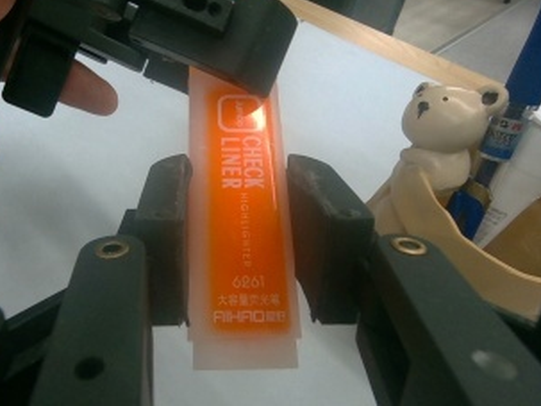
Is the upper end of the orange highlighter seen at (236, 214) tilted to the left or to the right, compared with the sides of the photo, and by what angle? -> 2 deg to the left.
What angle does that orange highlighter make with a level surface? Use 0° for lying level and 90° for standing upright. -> 29 deg.
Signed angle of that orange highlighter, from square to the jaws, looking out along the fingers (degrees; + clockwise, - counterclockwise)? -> -2
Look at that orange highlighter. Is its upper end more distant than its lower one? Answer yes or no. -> Yes.
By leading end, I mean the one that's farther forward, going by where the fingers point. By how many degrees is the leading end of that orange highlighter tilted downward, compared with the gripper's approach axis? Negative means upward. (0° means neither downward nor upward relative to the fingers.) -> -58
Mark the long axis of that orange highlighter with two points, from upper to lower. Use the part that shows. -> (230, 66) and (243, 370)
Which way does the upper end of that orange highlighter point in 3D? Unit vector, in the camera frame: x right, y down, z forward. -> (-0.06, -0.98, 0.21)
